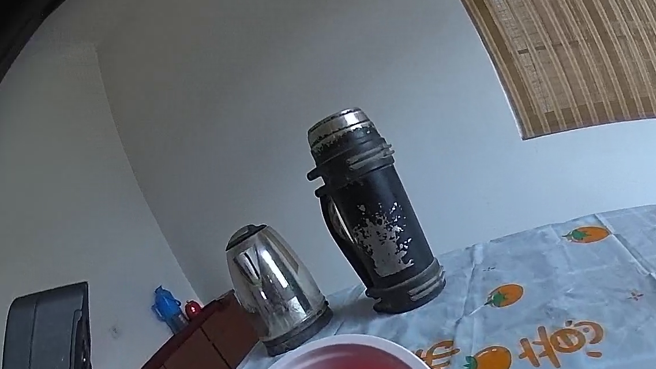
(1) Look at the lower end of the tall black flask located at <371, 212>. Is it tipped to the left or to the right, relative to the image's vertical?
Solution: right
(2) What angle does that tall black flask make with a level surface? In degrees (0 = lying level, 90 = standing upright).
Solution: 87 deg
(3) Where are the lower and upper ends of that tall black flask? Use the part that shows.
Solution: <412, 310> and <331, 114>
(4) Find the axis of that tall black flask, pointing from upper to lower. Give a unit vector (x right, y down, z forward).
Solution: (0.40, 0.92, -0.04)
